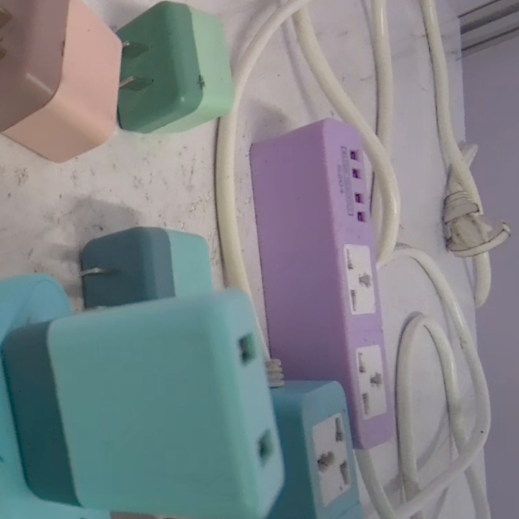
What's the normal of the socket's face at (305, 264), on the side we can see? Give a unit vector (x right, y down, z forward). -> [-0.32, -0.07, -0.95]
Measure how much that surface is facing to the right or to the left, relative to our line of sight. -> left by 16 deg
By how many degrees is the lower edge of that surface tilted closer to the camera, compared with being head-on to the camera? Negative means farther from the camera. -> 4
